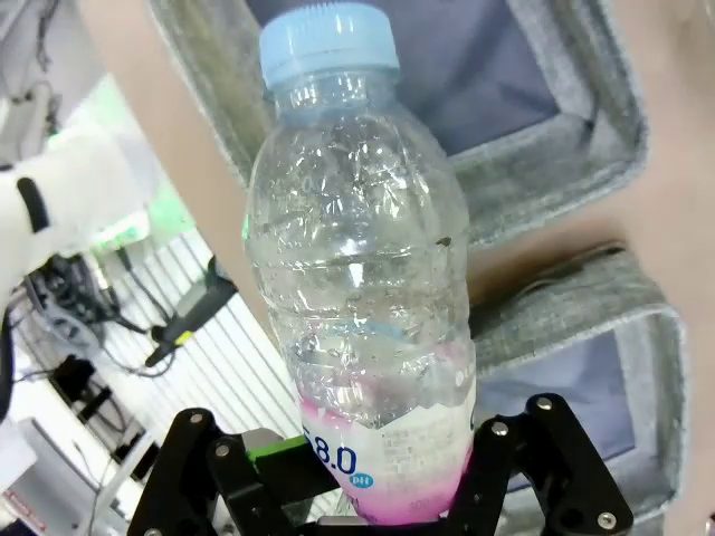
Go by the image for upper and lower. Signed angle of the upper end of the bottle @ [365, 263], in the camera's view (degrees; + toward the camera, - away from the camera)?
0
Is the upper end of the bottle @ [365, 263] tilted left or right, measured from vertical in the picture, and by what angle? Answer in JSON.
{"direction": "left", "degrees": 10}
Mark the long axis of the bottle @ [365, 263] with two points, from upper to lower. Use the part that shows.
[315, 5] and [410, 523]
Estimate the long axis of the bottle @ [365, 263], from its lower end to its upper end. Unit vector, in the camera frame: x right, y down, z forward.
(-0.18, -0.98, -0.01)
